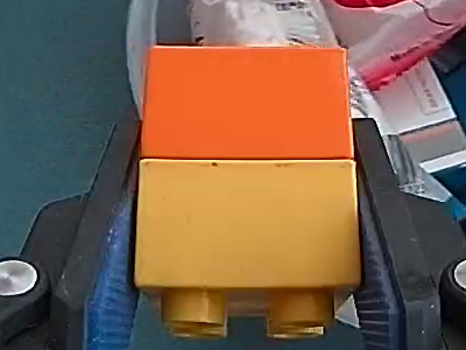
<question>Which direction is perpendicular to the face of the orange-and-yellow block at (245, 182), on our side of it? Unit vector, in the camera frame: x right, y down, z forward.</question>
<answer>(-0.01, -0.35, -0.94)</answer>
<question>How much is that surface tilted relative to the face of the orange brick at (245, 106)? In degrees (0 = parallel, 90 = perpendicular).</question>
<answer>2 deg</answer>
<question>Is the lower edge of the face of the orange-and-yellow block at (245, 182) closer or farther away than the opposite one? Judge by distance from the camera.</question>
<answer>closer</answer>
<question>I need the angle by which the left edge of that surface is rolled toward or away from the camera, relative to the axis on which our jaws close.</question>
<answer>0 deg</answer>
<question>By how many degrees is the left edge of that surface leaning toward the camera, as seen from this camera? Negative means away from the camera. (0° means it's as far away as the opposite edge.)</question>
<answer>0</answer>
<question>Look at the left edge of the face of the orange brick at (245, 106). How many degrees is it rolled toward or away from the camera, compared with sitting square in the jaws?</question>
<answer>0 deg</answer>
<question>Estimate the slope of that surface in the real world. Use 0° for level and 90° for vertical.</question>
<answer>14 deg</answer>
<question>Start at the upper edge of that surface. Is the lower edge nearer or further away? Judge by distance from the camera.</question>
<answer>nearer</answer>
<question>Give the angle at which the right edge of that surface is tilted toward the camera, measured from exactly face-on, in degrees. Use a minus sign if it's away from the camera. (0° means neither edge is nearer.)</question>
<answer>0</answer>
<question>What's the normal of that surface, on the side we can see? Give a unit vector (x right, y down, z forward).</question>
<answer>(-0.01, -0.38, -0.93)</answer>
